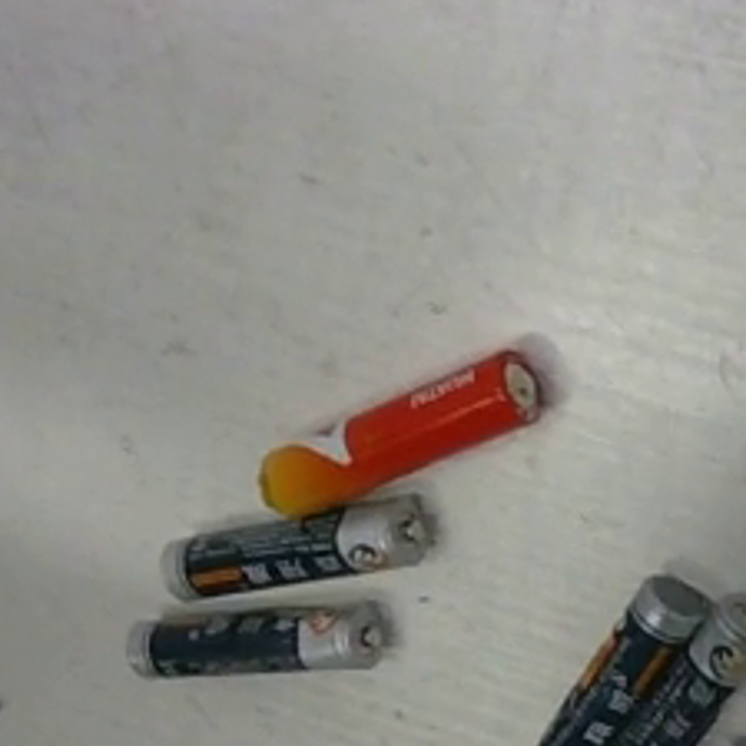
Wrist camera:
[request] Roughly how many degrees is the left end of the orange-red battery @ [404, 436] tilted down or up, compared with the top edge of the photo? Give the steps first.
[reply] Ends: left [265, 498]; right [539, 375]
Result: down by 24 degrees
